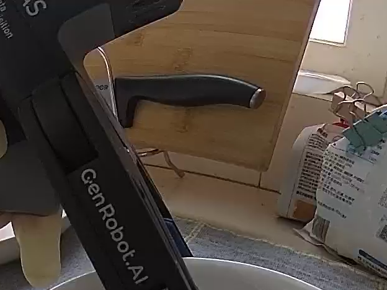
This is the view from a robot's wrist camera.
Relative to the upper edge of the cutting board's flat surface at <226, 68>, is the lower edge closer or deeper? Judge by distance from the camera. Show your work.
Normal (right, down, forward): [-0.40, -0.22, -0.89]
Result: Closer
